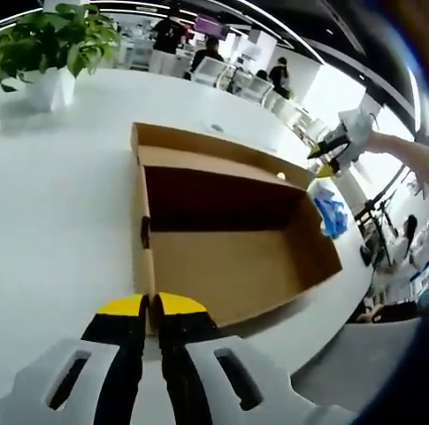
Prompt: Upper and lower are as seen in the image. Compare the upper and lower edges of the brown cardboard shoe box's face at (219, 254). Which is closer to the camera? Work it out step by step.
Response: Normal (right, down, forward): [0.46, -0.54, -0.71]
Result: Lower

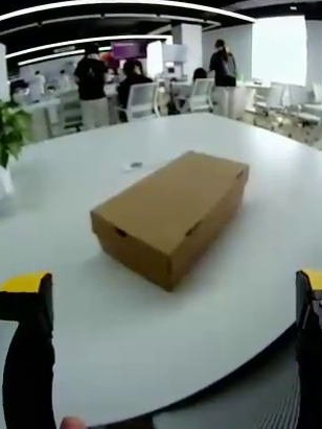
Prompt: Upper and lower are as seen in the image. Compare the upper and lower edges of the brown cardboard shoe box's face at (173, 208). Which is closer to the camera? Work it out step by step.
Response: Normal (right, down, forward): [-0.06, -0.79, -0.61]
Result: Lower

